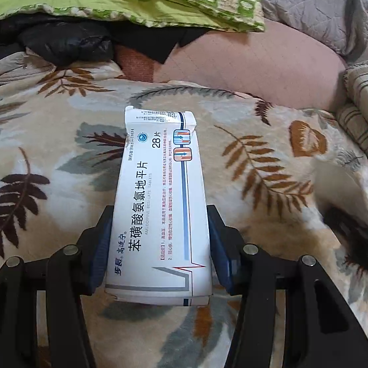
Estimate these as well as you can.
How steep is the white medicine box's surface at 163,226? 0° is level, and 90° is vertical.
12°

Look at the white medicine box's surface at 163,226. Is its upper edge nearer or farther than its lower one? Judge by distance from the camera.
farther

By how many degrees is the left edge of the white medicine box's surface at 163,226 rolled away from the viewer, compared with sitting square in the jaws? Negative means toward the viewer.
3

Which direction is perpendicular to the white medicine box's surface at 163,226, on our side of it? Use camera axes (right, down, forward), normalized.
x=0.05, y=-0.52, z=-0.85

